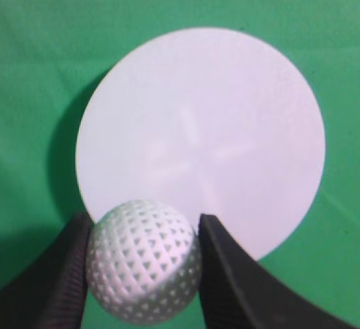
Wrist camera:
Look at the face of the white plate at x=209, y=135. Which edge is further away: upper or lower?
lower
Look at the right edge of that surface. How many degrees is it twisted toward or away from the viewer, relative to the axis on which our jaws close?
2° toward
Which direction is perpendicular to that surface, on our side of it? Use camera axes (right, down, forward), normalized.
(0.07, 0.23, -0.97)
